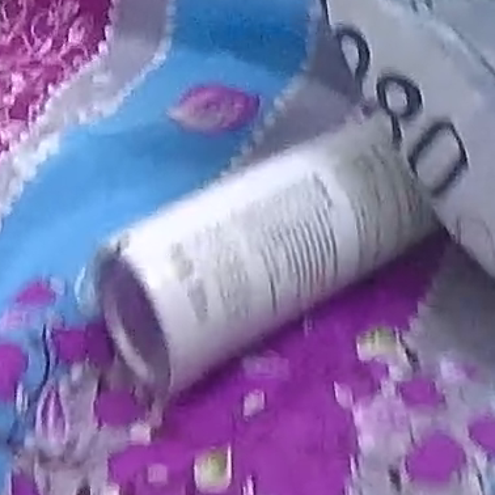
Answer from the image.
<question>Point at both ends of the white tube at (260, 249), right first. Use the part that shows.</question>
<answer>(415, 166) and (113, 342)</answer>
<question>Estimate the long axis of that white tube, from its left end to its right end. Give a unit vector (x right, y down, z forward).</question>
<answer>(0.79, -0.40, 0.47)</answer>
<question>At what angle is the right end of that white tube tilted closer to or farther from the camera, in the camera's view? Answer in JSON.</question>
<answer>{"direction": "farther", "degrees": 30}</answer>
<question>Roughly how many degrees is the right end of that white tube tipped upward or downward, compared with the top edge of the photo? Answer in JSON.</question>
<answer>{"direction": "up", "degrees": 30}</answer>
